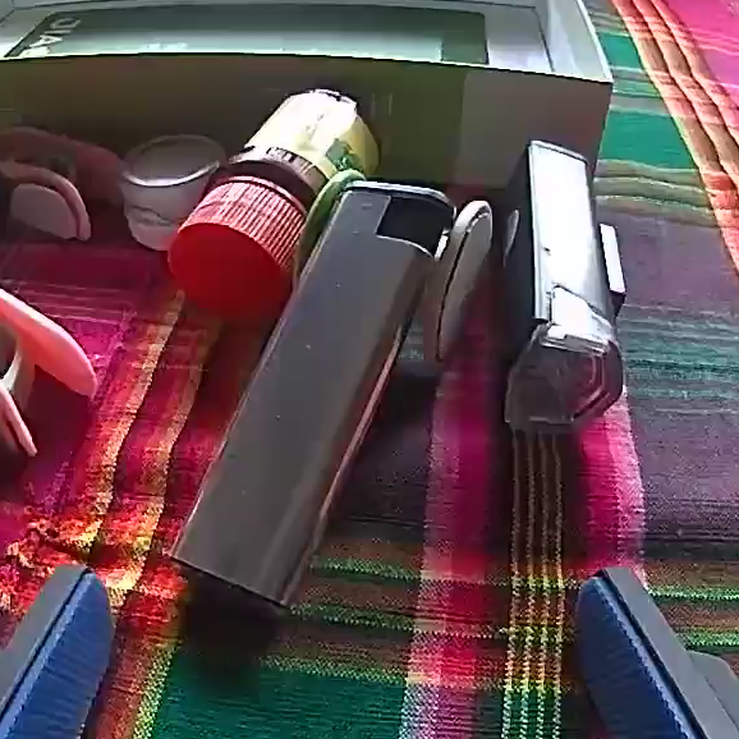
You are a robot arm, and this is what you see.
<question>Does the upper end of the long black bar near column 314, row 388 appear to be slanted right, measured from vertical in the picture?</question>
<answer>Yes</answer>
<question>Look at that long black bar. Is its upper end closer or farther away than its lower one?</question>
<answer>Farther away</answer>
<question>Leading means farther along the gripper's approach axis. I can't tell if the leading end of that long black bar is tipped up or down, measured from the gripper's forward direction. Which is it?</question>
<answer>Up</answer>
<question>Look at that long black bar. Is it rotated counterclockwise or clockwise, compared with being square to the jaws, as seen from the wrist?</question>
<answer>Clockwise</answer>
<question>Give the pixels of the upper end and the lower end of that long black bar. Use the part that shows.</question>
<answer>column 399, row 179 and column 230, row 598</answer>
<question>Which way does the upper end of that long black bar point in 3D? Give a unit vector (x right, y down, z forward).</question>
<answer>[0.33, -0.87, 0.35]</answer>
